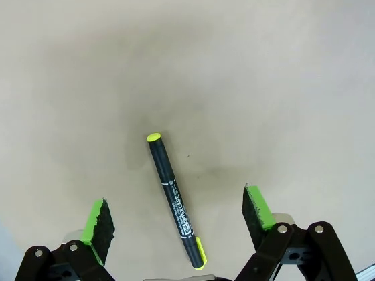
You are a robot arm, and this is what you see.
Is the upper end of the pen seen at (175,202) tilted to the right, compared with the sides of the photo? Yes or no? no
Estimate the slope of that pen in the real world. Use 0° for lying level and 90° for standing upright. 0 deg
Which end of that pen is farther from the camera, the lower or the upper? the lower end
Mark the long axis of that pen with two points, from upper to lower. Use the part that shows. (150,134) and (201,269)
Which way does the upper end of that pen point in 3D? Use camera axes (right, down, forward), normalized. (-0.28, -0.89, -0.35)
